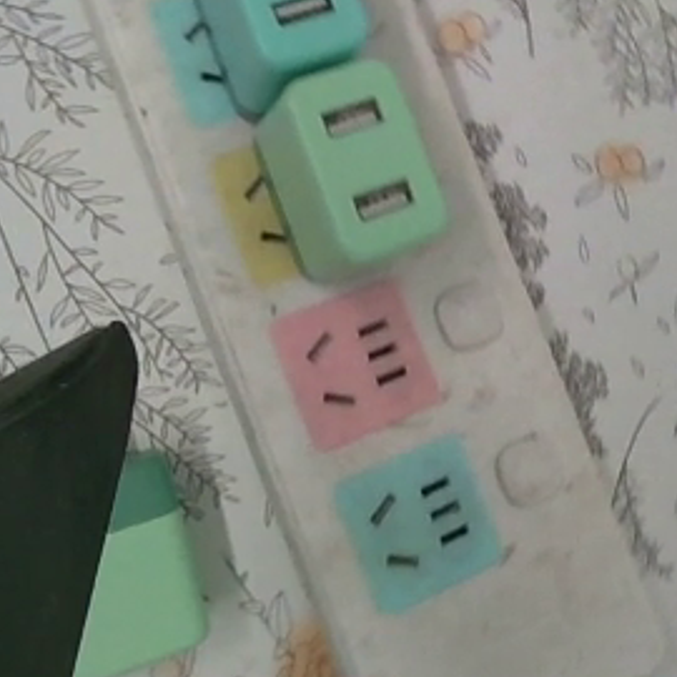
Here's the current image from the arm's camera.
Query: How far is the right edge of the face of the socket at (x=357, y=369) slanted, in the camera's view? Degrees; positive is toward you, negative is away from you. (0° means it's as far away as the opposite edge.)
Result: -11
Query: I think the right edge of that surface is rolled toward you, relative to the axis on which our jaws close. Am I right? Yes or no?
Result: no
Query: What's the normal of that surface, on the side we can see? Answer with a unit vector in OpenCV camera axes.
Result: x=0.18, y=-0.03, z=-0.98
